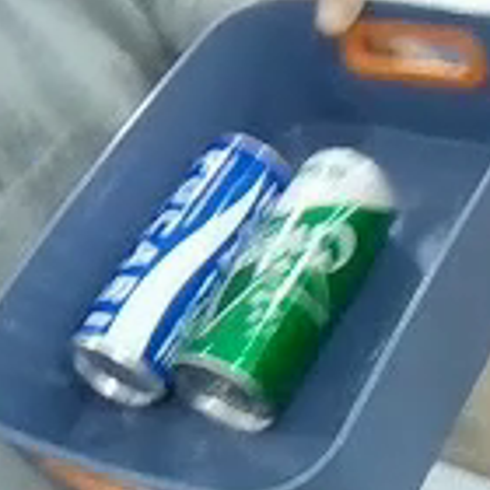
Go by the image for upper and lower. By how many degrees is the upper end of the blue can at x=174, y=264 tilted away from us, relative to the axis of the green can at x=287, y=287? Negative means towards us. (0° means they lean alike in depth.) -3
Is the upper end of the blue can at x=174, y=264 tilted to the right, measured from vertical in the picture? Yes
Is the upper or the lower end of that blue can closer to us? Lower
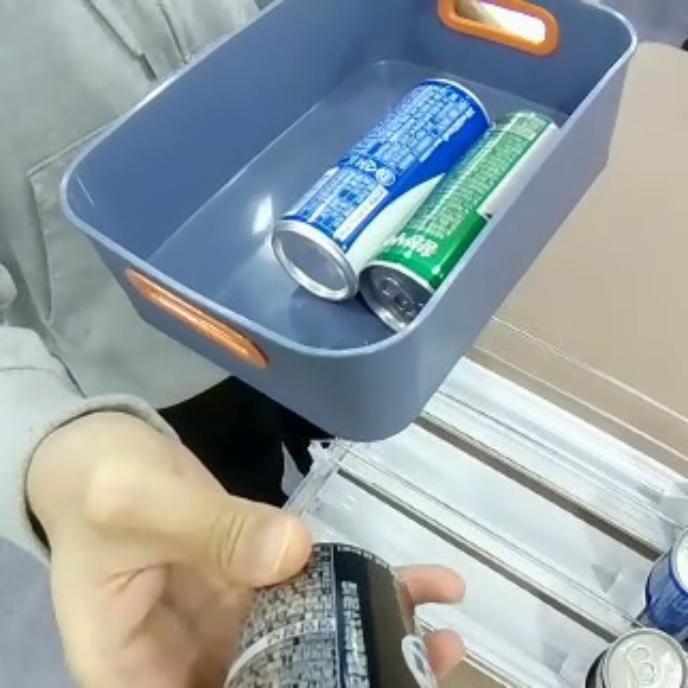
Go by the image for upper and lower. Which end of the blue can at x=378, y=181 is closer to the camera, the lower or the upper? Lower
